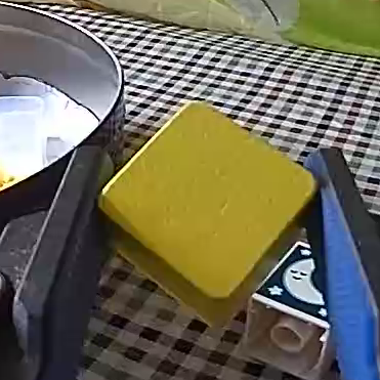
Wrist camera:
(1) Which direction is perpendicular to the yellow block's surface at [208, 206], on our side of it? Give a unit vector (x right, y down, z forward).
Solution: [-0.04, -0.38, -0.92]
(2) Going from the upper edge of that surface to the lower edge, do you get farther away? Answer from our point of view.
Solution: no
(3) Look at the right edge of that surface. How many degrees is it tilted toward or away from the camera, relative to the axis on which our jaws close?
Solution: 2° toward
